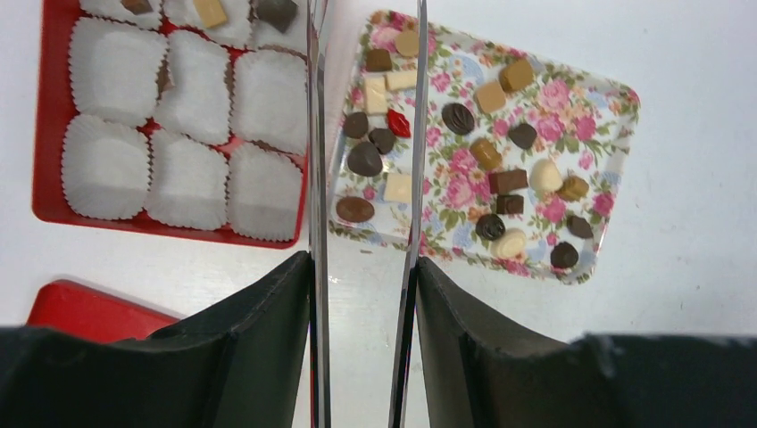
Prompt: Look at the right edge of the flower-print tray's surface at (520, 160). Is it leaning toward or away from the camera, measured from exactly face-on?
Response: away

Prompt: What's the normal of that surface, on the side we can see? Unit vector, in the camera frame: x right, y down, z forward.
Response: (0.15, 0.11, -0.98)

